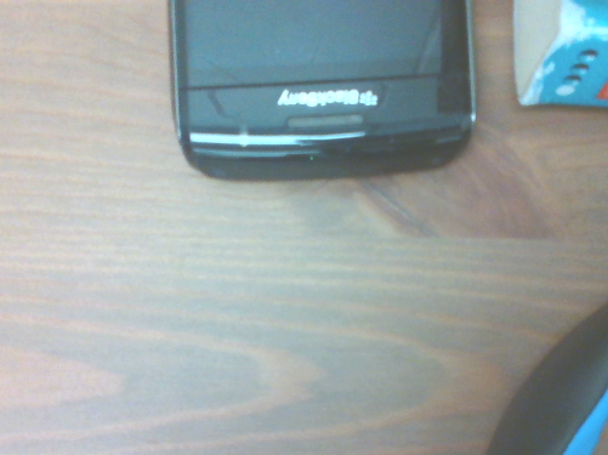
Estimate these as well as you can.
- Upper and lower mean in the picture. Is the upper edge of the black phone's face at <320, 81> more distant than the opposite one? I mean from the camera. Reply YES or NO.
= YES
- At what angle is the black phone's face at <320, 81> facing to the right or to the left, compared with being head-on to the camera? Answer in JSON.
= {"direction": "right", "degrees": 1}
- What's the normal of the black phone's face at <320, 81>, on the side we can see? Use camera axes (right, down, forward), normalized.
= (-0.01, -0.13, -0.99)
